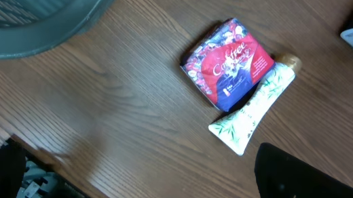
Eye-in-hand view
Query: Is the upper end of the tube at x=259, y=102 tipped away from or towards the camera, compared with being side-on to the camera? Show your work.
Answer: Ends: upper x=296, y=56; lower x=226, y=144
Axis, lower to upper (right, down, forward): (0.63, -0.77, 0.09)
Result: Away.
